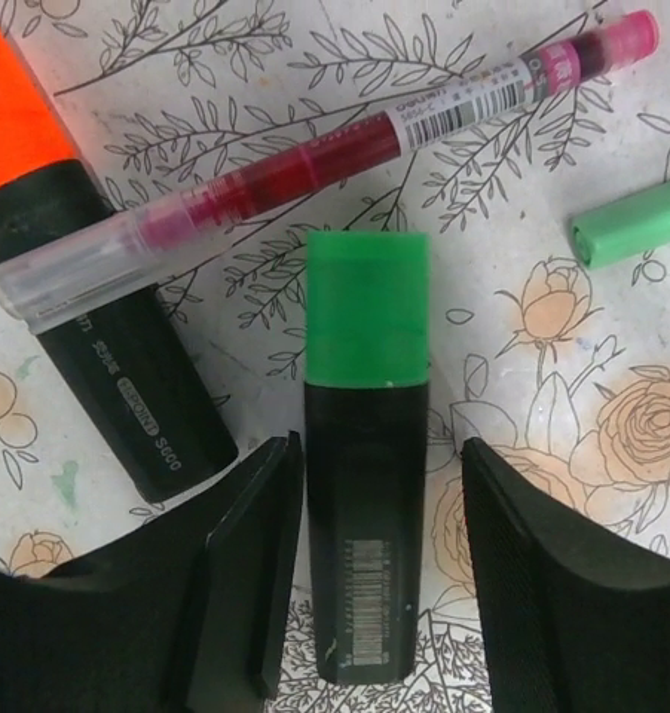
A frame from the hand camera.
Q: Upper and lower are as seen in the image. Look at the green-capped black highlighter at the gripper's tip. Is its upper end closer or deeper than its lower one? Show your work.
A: Ends: upper <366, 233>; lower <362, 683>
Axis, lower to upper (right, down, forward): [0.00, -0.97, -0.26]
Result: Closer
